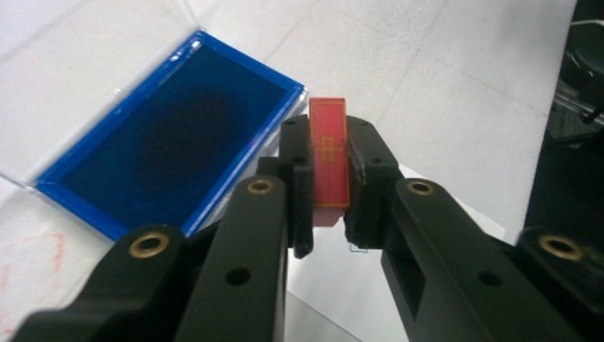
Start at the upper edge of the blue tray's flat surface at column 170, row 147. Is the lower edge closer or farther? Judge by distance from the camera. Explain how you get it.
Normal (right, down, forward): x=0.10, y=-0.41, z=-0.91
Result: closer
